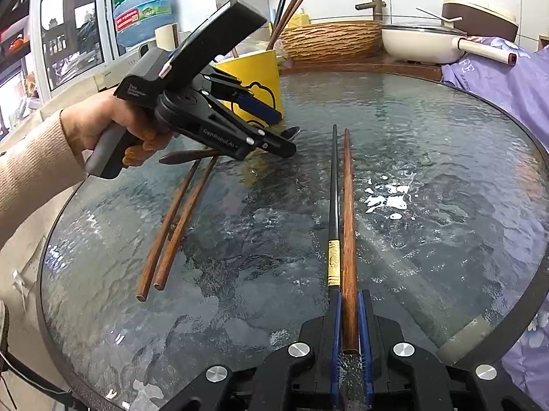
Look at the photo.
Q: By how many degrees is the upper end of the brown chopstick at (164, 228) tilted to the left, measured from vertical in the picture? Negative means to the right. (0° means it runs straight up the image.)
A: -23
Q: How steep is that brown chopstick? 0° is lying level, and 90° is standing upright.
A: 1 degree
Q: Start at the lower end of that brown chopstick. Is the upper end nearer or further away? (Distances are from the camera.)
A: further away
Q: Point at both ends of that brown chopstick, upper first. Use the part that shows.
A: (198, 159) and (139, 300)
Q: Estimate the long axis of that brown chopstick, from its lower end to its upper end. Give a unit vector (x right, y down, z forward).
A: (-0.01, -0.58, 0.82)
